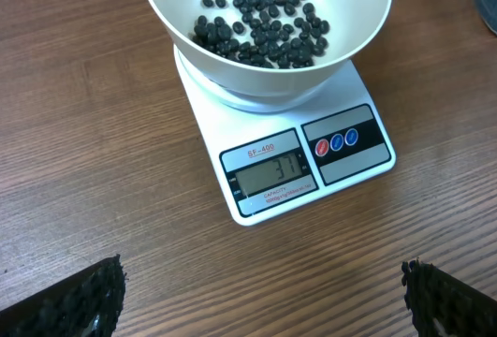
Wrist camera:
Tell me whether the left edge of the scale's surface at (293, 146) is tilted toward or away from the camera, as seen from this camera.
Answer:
toward
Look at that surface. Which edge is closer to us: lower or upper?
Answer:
lower
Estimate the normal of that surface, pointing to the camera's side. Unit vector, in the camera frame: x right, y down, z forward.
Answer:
(0.08, -0.18, -0.98)
